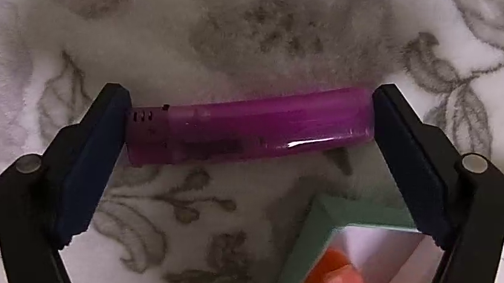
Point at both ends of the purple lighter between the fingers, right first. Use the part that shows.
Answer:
<374, 111> and <125, 138>
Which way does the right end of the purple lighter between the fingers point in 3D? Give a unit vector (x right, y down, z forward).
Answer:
[0.99, -0.11, 0.00]
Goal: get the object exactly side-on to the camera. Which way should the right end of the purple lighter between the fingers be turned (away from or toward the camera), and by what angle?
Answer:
0°
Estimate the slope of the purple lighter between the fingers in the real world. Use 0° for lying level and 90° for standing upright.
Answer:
0°
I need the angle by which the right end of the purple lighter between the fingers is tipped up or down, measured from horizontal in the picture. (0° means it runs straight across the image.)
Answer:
up by 6°
